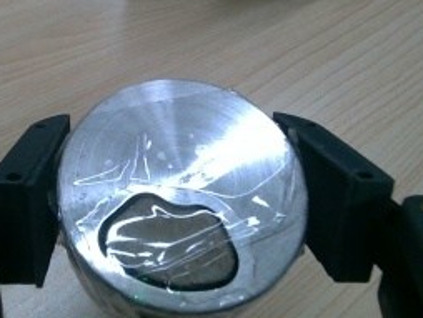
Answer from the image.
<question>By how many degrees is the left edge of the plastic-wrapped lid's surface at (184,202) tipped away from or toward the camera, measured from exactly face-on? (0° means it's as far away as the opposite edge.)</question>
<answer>Toward the camera by 8°.</answer>
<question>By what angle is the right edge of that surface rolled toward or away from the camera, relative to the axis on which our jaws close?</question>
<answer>Away from the camera by 1°.</answer>
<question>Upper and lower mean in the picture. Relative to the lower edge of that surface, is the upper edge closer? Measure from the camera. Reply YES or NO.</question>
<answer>NO</answer>
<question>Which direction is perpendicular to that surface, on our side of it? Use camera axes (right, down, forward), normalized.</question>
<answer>[0.19, -0.46, -0.87]</answer>
